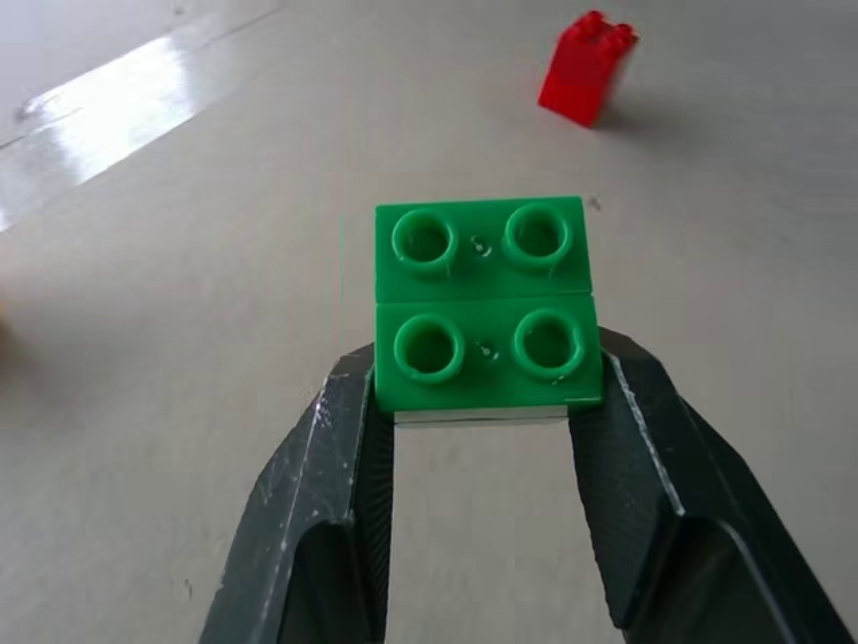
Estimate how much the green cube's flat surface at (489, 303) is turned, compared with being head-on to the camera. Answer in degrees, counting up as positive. 18
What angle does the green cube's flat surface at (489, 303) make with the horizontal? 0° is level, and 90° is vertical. 19°
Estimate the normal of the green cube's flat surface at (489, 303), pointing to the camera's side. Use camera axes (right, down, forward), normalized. x=-0.04, y=-0.28, z=-0.96
